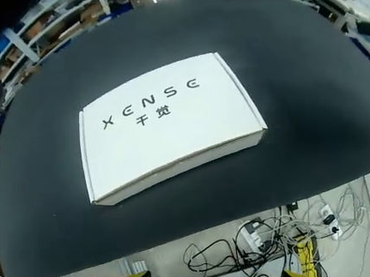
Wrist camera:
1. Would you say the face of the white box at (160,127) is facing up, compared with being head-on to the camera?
Yes.
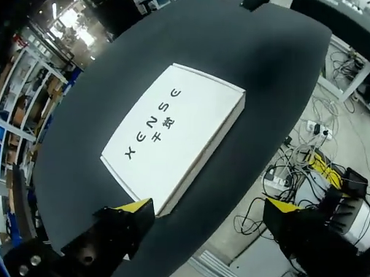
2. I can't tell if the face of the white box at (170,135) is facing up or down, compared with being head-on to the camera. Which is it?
Up.
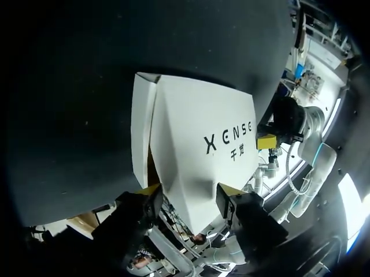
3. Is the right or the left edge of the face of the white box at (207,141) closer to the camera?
Left.
